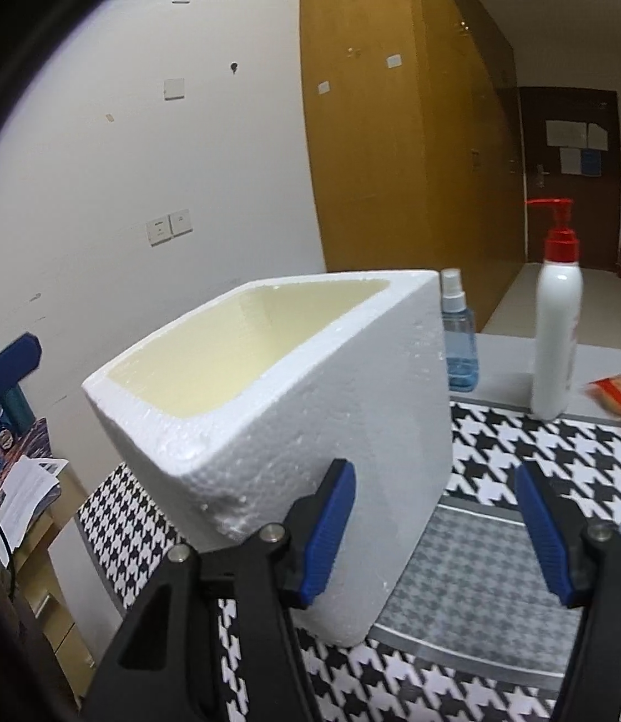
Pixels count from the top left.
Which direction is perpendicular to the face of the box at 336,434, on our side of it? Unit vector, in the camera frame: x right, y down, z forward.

[0.71, 0.10, -0.70]

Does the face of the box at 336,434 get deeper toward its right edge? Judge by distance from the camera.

Yes.

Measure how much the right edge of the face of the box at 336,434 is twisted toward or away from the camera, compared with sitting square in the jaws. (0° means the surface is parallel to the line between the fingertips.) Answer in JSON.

{"direction": "away", "degrees": 65}

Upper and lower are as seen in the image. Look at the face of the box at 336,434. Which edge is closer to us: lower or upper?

Upper.

